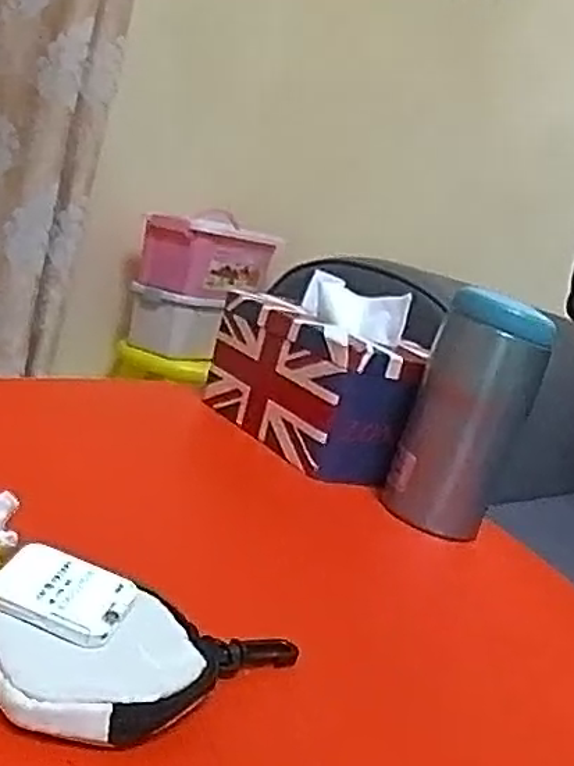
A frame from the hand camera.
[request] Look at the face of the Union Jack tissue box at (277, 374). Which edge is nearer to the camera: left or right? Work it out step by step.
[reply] Normal (right, down, forward): [-0.82, -0.09, -0.57]
Result: the right edge
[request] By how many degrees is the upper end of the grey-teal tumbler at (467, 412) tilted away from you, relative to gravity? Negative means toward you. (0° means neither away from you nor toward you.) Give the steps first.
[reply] Ends: upper (509, 297); lower (424, 529)
Axis, lower to upper (right, down, forward): [0.25, -0.95, -0.21]
Up: [0.27, -0.94, -0.20]
Result: -1
